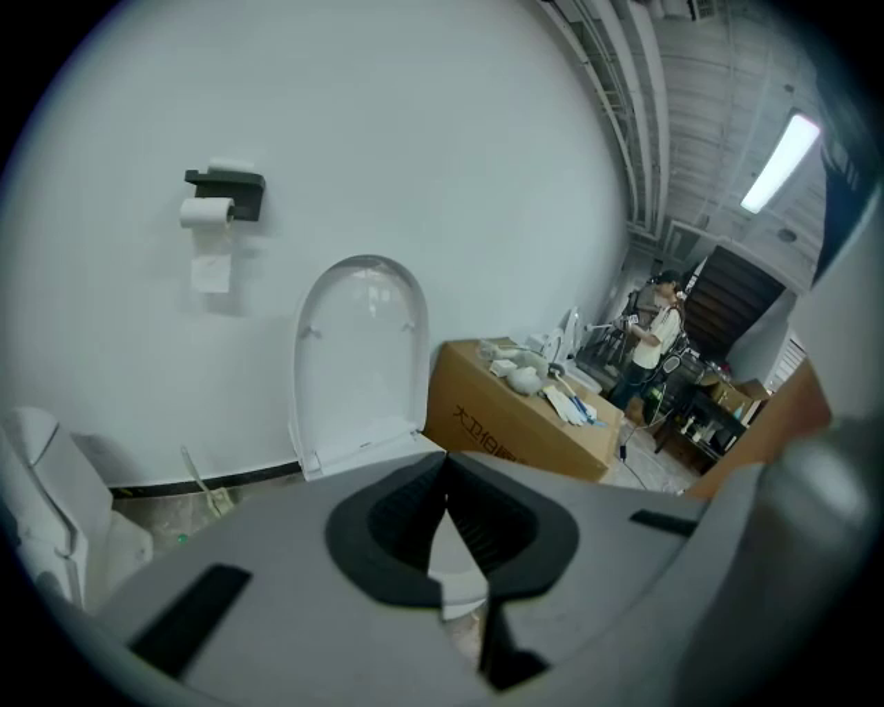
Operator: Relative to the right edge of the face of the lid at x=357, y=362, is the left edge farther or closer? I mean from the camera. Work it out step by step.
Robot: Normal (right, down, forward): x=0.70, y=0.31, z=-0.64
Result: closer
